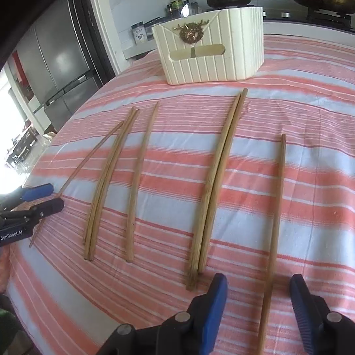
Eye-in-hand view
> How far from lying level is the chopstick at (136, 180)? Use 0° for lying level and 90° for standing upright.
1 degree
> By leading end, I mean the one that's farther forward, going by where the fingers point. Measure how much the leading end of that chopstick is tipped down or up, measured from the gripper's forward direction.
49 degrees up
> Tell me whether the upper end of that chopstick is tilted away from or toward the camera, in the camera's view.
away
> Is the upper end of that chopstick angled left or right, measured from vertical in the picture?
right
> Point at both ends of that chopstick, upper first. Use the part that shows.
(158, 101) and (128, 261)
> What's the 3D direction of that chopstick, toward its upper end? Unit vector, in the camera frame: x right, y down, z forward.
[0.01, -0.75, 0.66]
